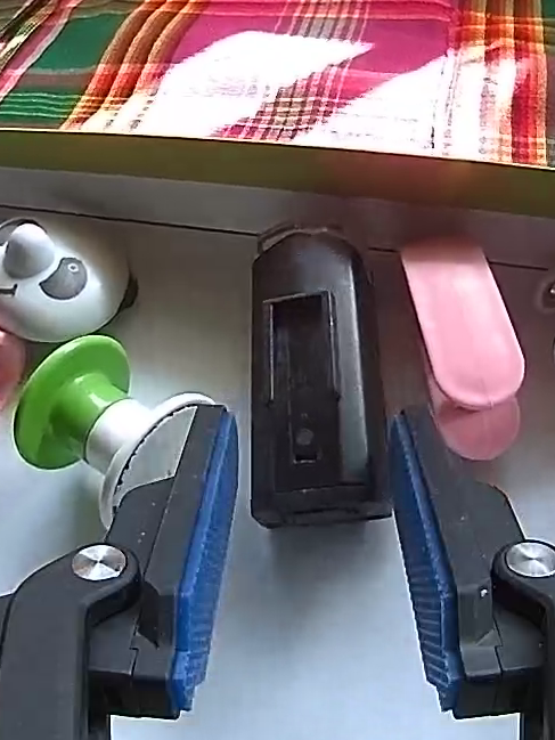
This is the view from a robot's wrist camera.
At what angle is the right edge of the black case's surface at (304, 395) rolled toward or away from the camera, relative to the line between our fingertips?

7° toward.

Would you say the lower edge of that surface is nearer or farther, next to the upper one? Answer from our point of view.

Nearer.

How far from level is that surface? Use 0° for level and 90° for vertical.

5°.

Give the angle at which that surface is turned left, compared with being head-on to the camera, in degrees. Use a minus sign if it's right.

7

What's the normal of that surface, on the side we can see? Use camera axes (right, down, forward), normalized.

(-0.15, -0.39, -0.91)

